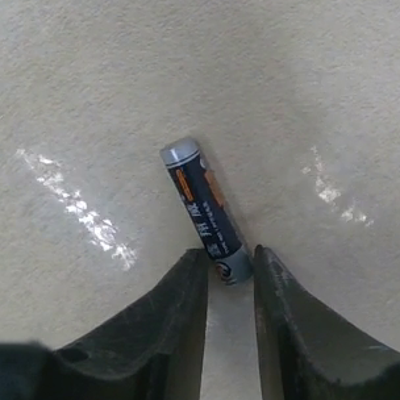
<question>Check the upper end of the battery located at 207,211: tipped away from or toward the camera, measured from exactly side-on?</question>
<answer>toward</answer>
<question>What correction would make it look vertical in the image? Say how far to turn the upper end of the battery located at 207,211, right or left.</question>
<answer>turn it right by 24°</answer>
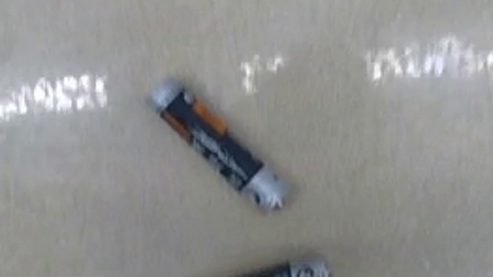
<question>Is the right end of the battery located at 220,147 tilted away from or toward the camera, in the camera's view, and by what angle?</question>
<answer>toward by 3°</answer>
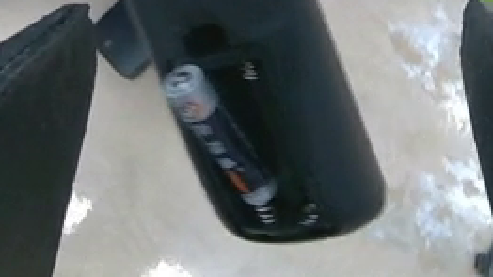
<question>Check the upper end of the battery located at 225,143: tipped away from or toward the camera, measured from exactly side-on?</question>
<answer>toward</answer>
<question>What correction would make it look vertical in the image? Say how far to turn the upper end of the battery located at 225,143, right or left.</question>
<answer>turn it right by 35°</answer>
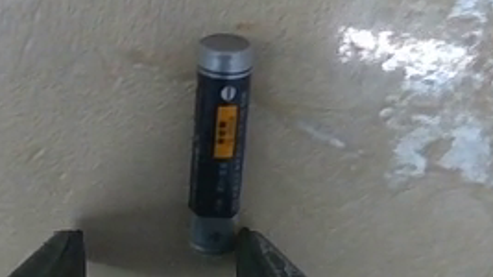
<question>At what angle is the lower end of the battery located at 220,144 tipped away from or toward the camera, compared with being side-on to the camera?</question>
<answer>away by 33°</answer>
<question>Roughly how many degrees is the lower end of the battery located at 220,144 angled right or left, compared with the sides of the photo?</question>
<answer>left by 4°</answer>
